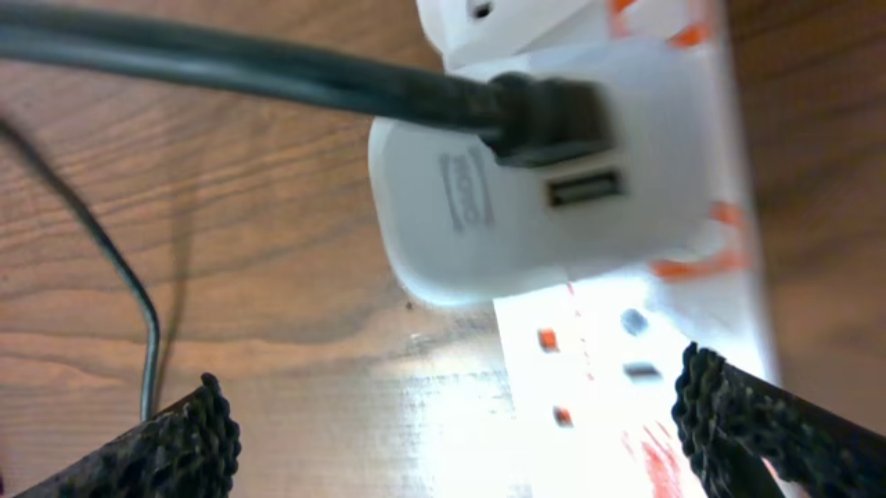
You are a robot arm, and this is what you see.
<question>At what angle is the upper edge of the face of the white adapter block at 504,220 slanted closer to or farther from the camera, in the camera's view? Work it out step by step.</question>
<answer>Normal (right, down, forward): (-0.33, 0.18, -0.93)
Result: 7° closer.</answer>
